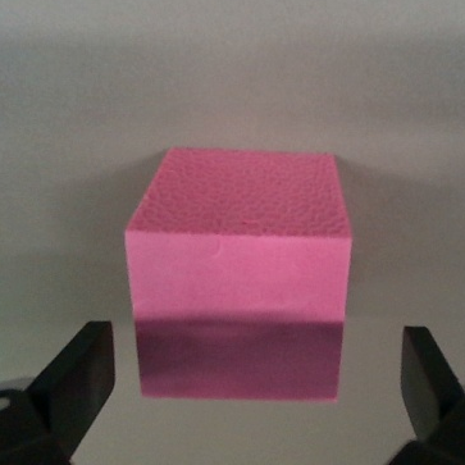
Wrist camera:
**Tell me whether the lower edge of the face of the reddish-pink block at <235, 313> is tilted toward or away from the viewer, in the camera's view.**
away

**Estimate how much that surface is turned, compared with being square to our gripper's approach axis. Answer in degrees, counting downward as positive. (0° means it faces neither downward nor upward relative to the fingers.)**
16

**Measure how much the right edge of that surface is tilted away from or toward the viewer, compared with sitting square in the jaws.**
away by 2 degrees

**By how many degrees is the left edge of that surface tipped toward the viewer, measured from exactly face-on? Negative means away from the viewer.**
-4

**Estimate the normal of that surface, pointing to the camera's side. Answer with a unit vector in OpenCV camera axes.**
(-0.07, 0.49, -0.87)

